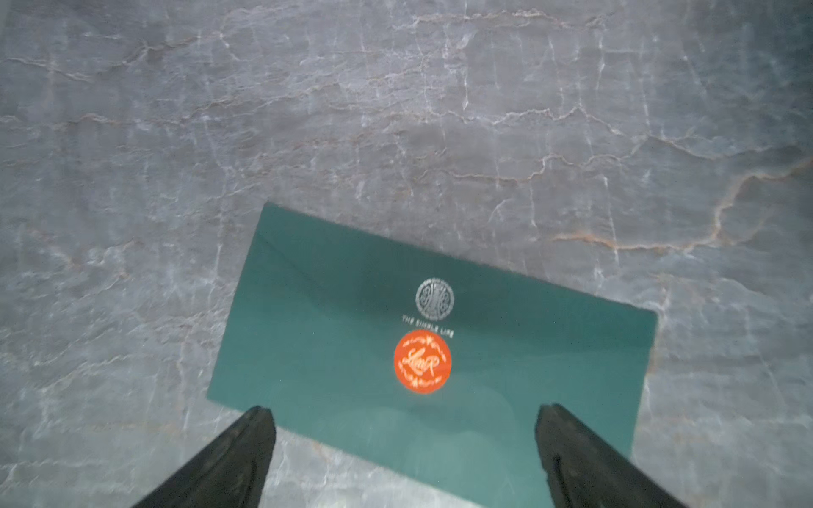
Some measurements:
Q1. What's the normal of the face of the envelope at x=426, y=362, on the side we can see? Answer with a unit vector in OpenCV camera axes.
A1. [-0.08, -0.11, -0.99]

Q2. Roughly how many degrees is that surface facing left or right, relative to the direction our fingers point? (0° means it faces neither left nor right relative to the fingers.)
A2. 6° left.

